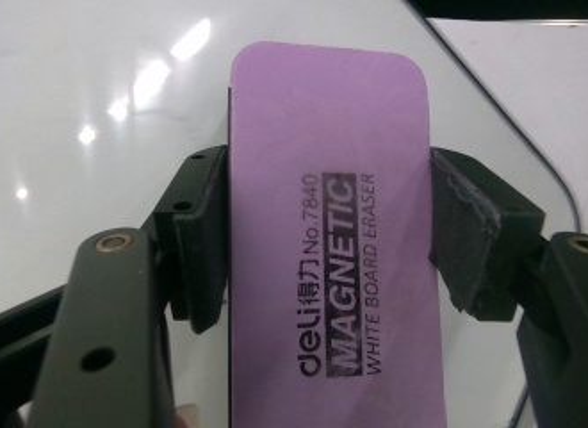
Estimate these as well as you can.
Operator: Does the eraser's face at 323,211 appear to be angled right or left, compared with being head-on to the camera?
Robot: right
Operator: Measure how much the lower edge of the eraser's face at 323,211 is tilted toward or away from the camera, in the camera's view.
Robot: 7 degrees toward
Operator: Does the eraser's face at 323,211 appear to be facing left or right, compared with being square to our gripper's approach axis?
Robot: right
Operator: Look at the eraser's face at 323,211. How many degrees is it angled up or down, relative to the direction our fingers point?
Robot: 24 degrees up
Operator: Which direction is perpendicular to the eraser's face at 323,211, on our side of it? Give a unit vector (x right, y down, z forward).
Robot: (0.13, -0.11, -0.99)
